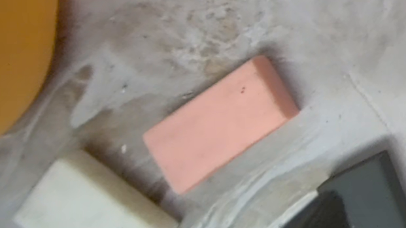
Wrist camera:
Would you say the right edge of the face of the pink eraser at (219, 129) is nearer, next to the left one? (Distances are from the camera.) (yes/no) Yes.
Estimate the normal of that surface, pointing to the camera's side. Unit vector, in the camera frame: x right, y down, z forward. x=-0.56, y=0.21, z=-0.81
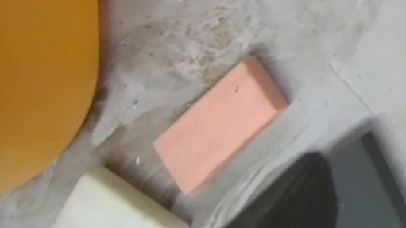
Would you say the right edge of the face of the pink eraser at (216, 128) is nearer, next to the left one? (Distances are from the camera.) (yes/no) Yes.
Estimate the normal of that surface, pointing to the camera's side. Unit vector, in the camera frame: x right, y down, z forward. x=-0.57, y=0.17, z=-0.81
